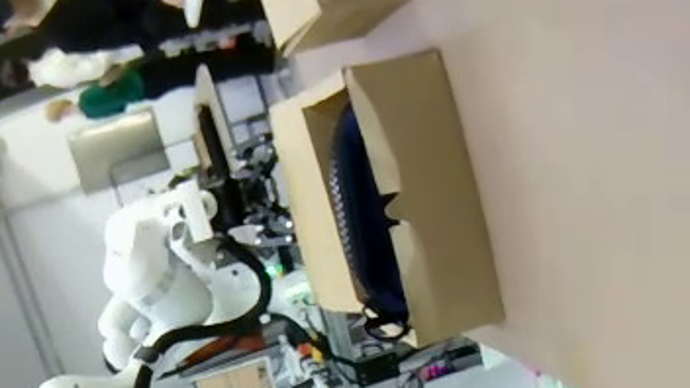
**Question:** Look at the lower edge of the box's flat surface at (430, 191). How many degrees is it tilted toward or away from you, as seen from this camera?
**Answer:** 0 degrees

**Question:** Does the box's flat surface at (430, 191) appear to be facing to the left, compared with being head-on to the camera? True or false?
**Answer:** False

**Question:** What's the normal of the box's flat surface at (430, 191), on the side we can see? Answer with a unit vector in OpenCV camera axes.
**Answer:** (0.27, 0.00, -0.96)

